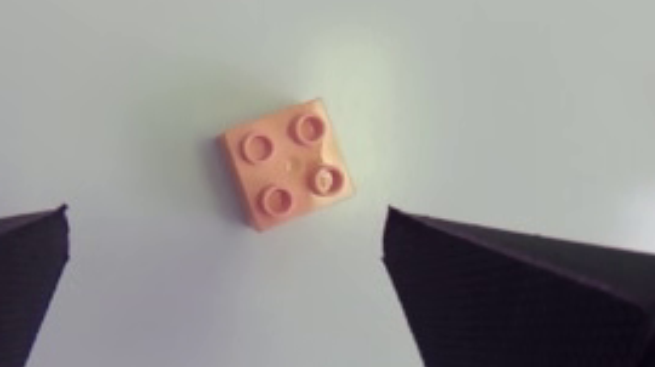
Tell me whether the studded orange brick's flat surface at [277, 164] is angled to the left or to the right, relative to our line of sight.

To the right.

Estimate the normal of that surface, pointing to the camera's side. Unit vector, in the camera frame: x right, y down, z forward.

[0.31, 0.02, -0.95]

